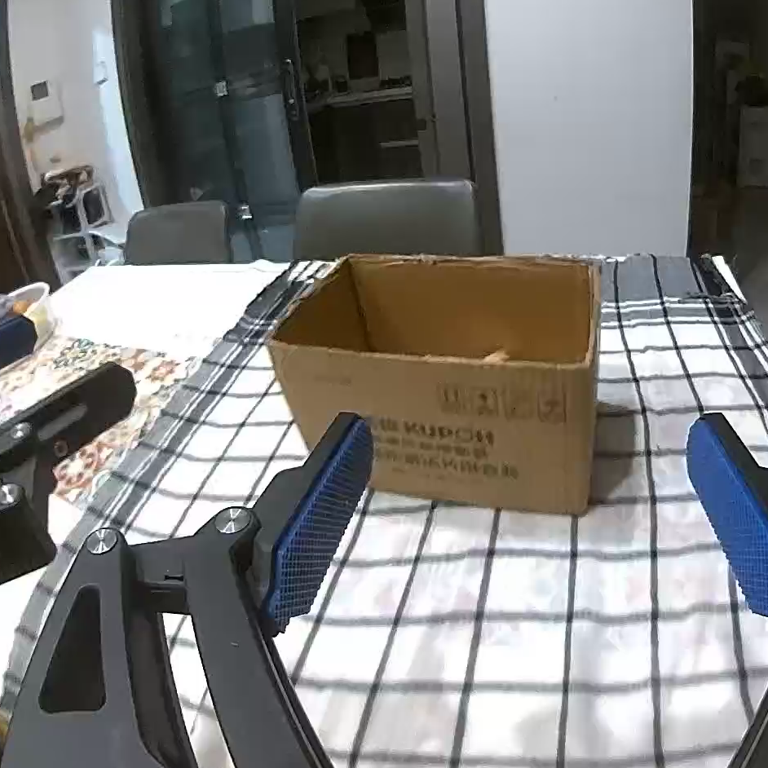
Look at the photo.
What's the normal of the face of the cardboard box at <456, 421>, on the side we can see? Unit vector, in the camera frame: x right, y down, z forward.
x=-0.39, y=0.63, z=-0.67
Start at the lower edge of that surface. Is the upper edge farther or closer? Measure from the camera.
Closer.
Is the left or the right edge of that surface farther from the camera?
The left edge.
